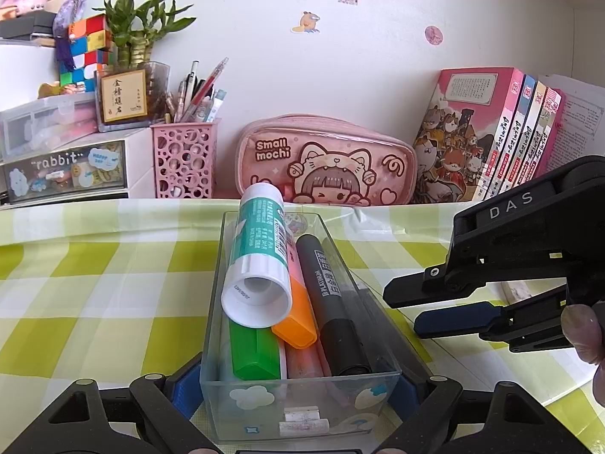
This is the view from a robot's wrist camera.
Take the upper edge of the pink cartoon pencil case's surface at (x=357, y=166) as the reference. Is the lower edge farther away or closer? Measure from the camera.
farther away
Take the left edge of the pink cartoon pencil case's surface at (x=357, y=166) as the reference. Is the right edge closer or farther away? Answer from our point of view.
farther away
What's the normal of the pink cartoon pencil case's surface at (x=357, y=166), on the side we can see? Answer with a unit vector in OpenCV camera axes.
x=0.26, y=0.35, z=-0.90
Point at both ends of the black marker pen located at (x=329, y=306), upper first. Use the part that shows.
(x=303, y=235) and (x=353, y=378)
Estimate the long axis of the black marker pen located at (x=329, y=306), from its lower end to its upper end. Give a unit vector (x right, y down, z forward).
x=-0.13, y=-0.36, z=0.92
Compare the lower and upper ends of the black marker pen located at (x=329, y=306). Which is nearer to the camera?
lower
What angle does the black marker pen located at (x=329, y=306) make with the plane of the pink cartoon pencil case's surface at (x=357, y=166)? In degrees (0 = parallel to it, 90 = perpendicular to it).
82°
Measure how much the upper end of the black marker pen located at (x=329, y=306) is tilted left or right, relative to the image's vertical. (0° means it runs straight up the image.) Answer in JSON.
{"direction": "left", "degrees": 19}
